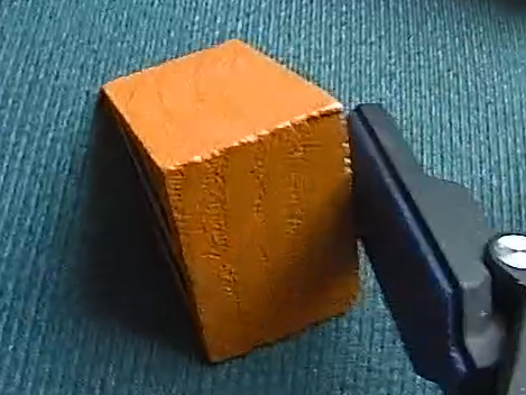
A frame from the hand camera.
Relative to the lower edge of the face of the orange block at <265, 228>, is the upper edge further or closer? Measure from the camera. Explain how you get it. Normal (right, down, forward): x=0.41, y=0.43, z=-0.80
Result: Closer.
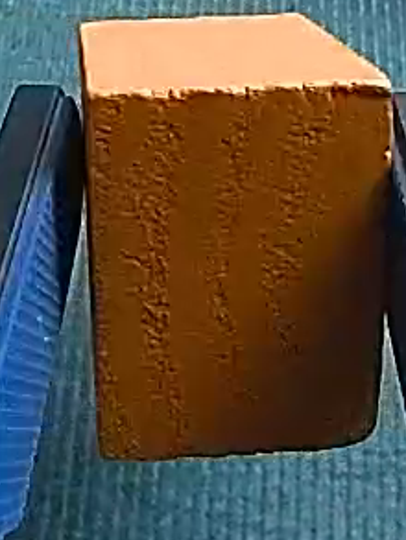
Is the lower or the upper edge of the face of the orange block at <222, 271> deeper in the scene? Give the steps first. Normal (right, down, forward): x=0.09, y=0.38, z=-0.92
Result: The lower edge.
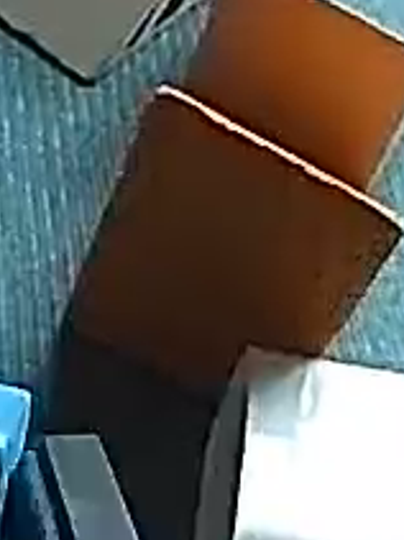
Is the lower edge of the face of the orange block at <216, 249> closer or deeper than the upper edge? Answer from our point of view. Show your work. Normal (right, down, forward): x=-0.41, y=0.60, z=-0.68
Result: Deeper.
